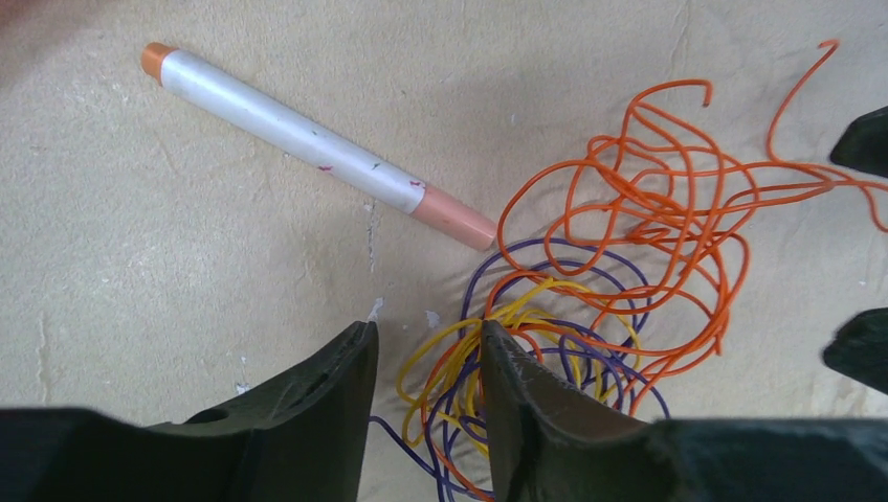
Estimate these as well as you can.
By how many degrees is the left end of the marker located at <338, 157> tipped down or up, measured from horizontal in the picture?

28 degrees up

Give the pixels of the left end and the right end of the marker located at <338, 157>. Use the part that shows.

<143, 52> and <492, 240>

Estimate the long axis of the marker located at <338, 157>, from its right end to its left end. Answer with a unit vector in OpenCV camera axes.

x=-0.86, y=-0.44, z=-0.25

